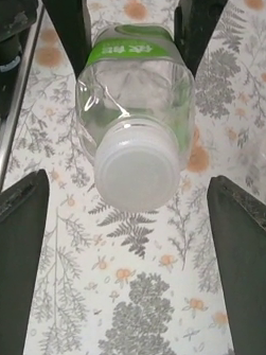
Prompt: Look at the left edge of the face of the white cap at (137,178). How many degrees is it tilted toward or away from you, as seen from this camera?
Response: 9 degrees toward

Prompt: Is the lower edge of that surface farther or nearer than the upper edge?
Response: farther

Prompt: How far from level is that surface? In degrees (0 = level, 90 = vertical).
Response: 57 degrees

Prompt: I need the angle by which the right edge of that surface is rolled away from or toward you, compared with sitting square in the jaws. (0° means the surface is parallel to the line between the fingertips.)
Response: 7 degrees away

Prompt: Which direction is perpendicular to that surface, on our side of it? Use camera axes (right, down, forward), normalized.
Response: [0.12, 0.57, -0.81]

